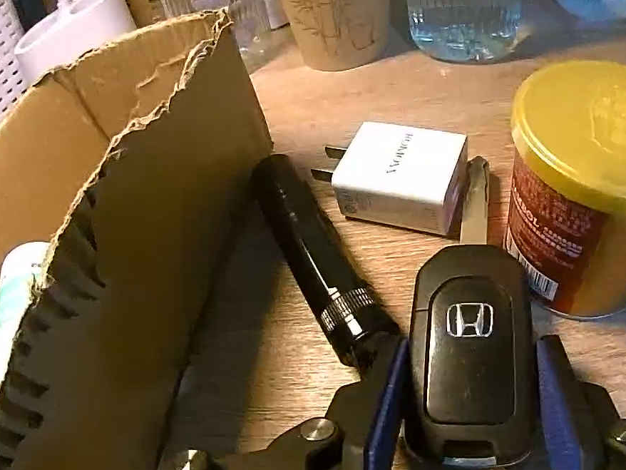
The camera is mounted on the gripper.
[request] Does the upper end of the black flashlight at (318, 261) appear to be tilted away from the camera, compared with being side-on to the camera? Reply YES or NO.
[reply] YES
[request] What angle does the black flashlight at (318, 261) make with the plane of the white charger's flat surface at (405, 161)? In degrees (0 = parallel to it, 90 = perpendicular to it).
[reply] 1°
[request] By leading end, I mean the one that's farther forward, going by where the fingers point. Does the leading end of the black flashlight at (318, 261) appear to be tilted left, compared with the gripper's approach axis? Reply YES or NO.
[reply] YES
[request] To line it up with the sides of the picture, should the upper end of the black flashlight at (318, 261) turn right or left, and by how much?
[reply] Turn it 29° right
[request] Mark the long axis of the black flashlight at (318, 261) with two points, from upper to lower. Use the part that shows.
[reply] (264, 159) and (377, 360)
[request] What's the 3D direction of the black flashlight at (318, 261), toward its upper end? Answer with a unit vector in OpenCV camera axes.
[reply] [-0.38, -0.67, 0.64]
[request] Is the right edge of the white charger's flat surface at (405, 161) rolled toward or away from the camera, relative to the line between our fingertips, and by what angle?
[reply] 1° toward the camera
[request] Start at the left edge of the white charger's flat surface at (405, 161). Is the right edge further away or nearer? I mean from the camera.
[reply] Nearer
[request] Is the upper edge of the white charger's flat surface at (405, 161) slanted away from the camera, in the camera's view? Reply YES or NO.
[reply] YES
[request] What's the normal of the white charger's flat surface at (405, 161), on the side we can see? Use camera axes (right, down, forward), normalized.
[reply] [-0.30, -0.55, -0.78]
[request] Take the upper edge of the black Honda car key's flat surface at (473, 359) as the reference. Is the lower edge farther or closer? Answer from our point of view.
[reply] Closer
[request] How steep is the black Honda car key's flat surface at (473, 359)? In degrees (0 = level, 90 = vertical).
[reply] 3°
